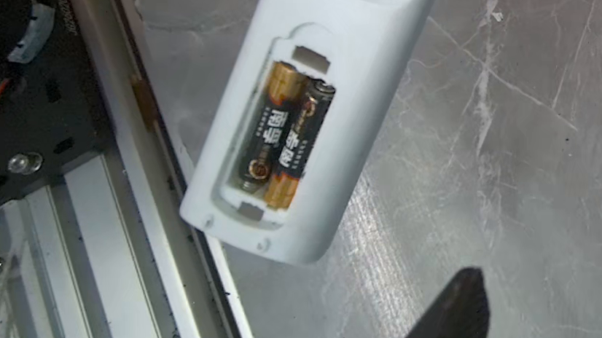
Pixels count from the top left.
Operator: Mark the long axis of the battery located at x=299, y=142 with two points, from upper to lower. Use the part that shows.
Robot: x=324, y=81 and x=273, y=208
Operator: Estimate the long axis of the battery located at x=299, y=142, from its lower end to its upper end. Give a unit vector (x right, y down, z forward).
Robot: x=0.24, y=-0.79, z=-0.56
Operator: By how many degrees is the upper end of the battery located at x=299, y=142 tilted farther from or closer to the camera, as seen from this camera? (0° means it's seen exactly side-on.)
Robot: 32° closer
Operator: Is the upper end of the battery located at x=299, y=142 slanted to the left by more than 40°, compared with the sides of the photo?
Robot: No
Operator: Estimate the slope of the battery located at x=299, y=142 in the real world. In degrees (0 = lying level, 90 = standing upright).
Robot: 26°
